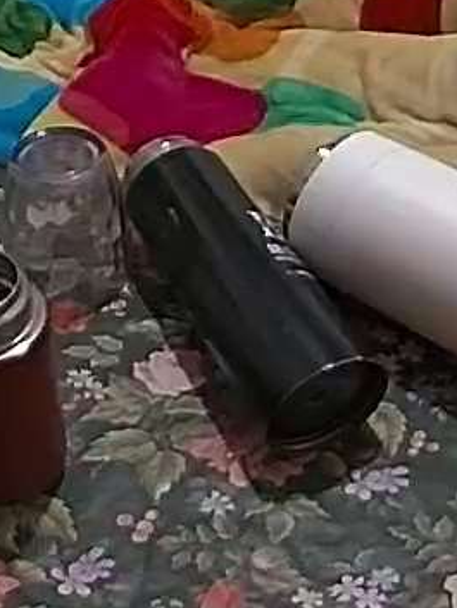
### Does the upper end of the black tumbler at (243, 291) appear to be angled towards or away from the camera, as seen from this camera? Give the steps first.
Ends: upper (147, 145); lower (340, 433)
Axis, lower to upper (right, down, forward): [-0.41, -0.65, 0.64]
Result: Away from the camera.

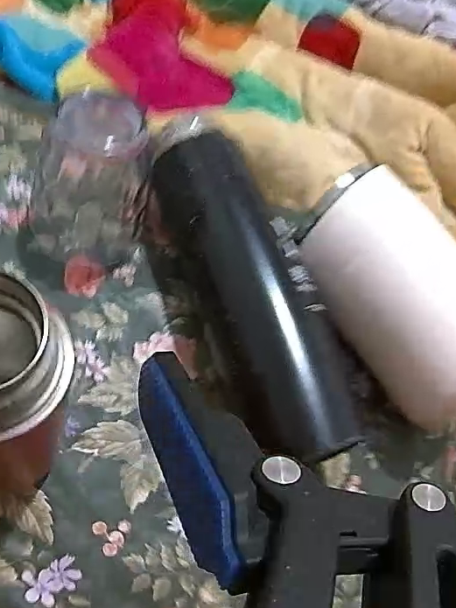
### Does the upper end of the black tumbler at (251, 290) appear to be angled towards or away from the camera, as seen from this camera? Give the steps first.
Ends: upper (173, 123); lower (313, 463)
Axis, lower to upper (right, down, forward): [-0.35, -0.85, 0.40]
Result: Away from the camera.

